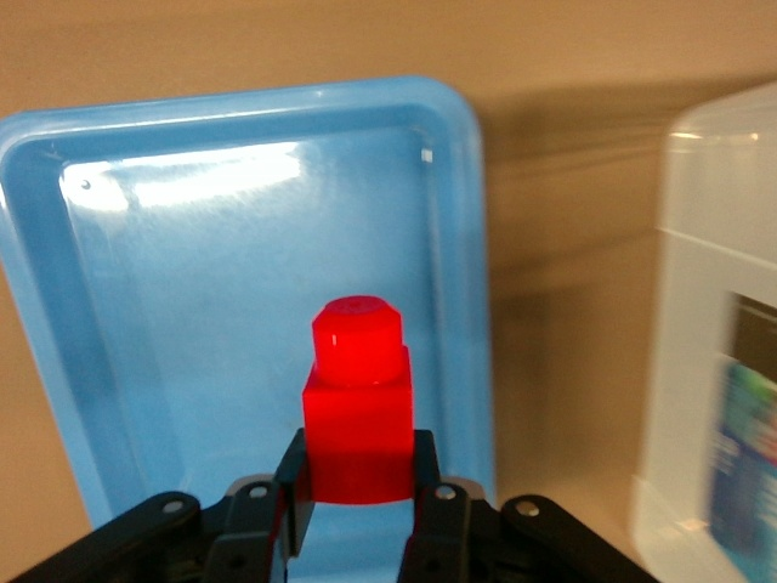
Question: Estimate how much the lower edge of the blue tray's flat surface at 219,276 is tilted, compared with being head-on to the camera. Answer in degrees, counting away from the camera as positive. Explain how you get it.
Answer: Normal (right, down, forward): (0.07, 0.27, -0.96)
Result: 14

